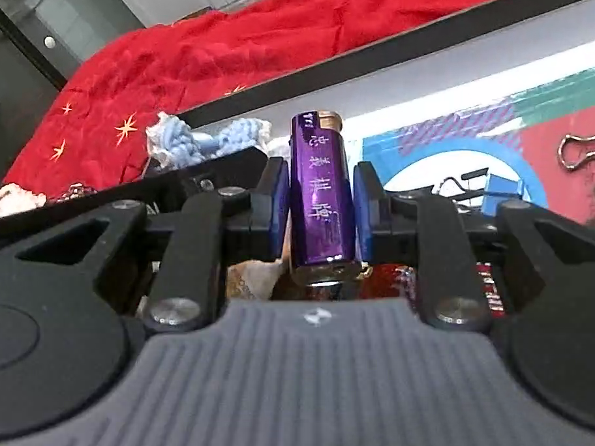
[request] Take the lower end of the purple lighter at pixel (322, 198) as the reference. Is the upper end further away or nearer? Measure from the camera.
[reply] Further away.
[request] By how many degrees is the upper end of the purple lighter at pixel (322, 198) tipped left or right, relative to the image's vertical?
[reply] Left by 4°.
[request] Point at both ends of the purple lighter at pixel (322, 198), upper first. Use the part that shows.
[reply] (315, 111) and (329, 285)
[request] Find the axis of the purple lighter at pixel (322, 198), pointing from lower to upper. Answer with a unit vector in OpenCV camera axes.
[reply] (-0.03, -0.87, 0.50)
